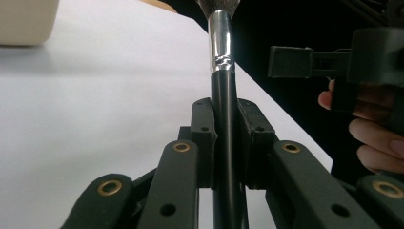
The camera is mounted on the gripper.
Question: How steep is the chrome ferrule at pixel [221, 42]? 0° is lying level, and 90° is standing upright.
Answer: 21 degrees

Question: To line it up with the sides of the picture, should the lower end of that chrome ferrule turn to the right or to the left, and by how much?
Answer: turn it 3 degrees left

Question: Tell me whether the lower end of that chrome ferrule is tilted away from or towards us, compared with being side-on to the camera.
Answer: towards

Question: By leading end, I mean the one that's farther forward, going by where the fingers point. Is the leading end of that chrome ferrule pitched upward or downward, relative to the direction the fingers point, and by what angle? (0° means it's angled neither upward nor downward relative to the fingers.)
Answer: 45 degrees up

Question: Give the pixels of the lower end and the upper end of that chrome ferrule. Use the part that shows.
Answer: [223, 72] and [220, 10]

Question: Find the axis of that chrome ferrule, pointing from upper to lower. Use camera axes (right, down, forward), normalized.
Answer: (0.00, 0.90, -0.44)

